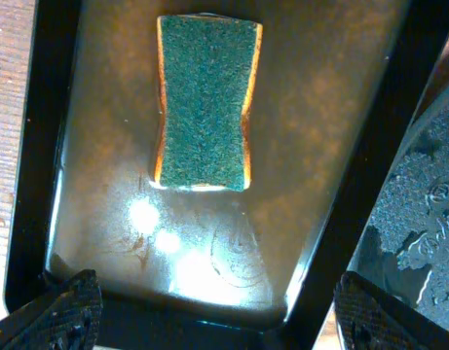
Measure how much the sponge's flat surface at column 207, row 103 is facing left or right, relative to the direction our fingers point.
Right by 3 deg
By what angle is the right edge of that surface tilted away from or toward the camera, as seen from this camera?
Away by 1 deg
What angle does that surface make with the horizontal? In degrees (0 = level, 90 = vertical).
0 deg
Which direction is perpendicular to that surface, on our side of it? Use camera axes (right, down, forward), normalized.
[0.06, 0.28, -0.96]
